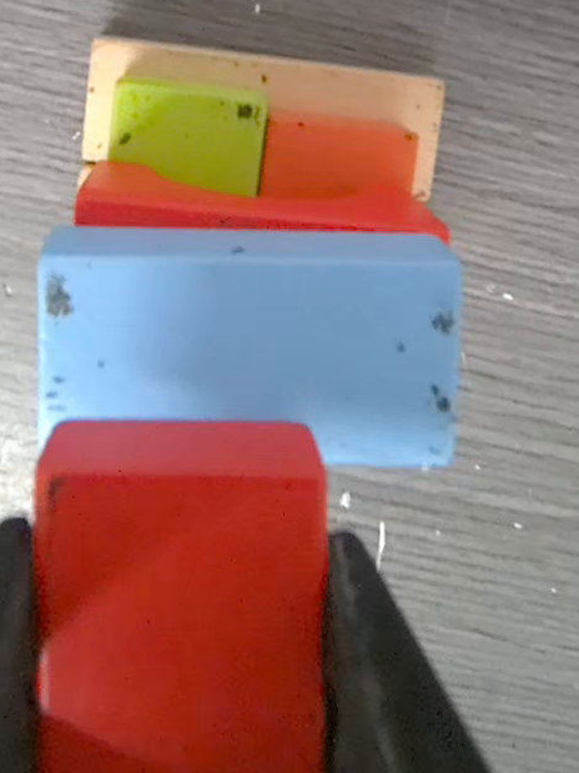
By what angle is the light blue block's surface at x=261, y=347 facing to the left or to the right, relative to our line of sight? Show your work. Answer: Normal (right, down, forward): [0.10, 0.31, -0.94]
Result: right by 4 degrees
